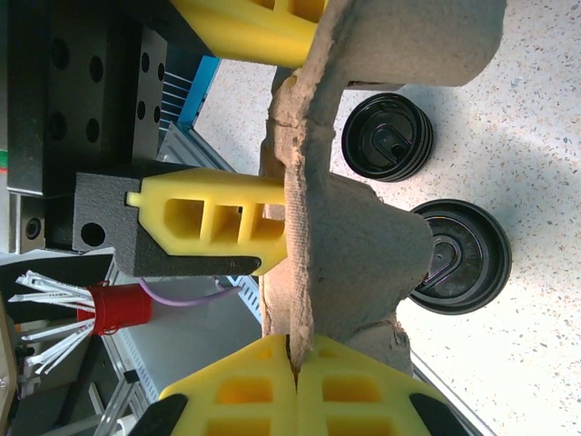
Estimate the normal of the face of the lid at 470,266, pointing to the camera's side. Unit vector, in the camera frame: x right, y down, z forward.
[-0.66, -0.07, -0.75]
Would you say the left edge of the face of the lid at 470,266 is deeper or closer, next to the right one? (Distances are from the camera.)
Deeper.
